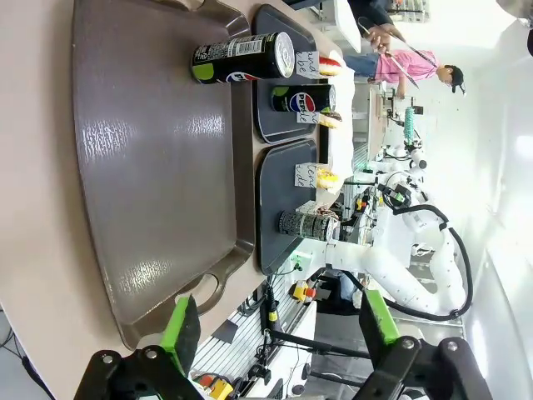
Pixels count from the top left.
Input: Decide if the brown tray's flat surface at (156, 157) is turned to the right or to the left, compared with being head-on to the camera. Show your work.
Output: Normal (right, down, forward): [0.89, 0.11, -0.44]
Result: Right.
